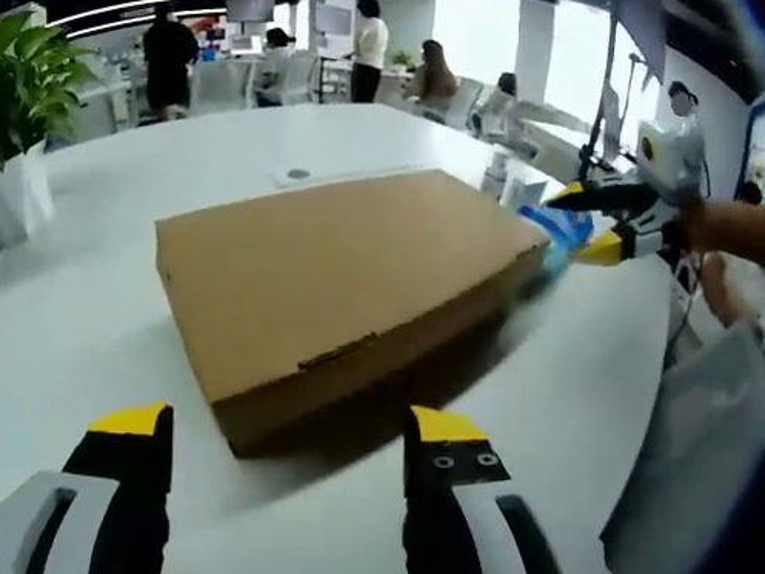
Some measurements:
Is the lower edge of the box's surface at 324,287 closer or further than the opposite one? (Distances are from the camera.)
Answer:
Closer.
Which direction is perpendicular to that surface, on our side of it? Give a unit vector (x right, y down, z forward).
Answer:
x=0.18, y=-0.73, z=-0.66
